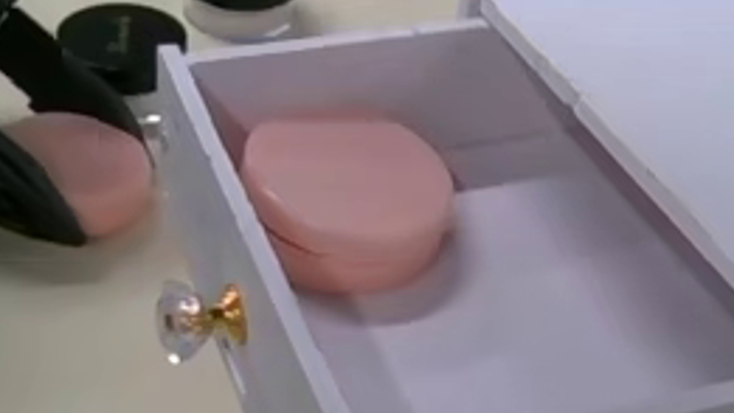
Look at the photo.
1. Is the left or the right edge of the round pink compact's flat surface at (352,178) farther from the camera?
right
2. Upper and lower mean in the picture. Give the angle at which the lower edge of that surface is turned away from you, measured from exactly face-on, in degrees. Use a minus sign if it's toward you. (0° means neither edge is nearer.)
-53
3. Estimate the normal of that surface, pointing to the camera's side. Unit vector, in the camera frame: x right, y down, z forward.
(0.17, -0.77, -0.61)
